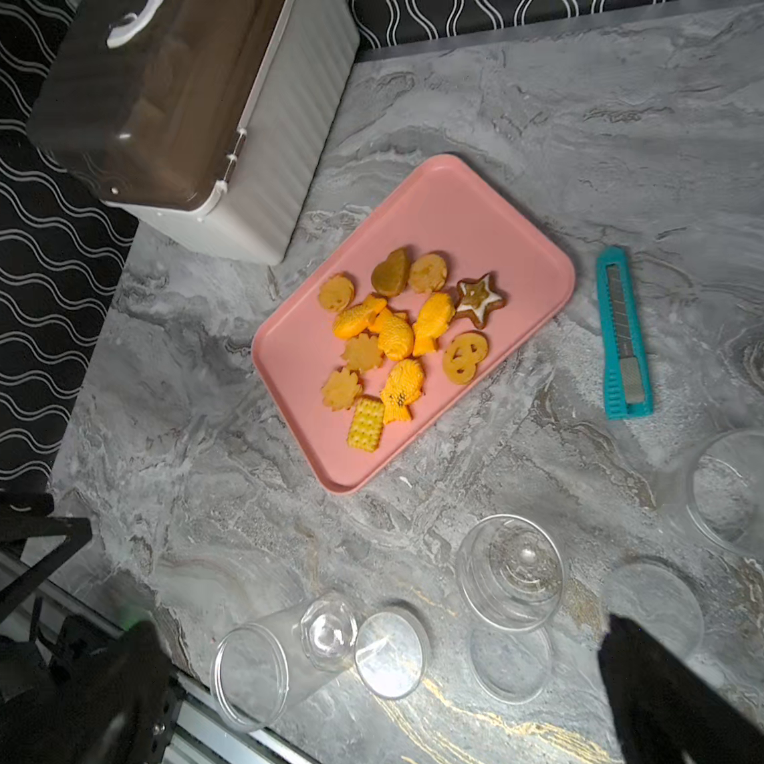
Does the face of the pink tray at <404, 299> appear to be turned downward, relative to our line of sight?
no

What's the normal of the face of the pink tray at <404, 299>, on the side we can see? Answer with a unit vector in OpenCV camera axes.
(-0.39, -0.26, -0.88)

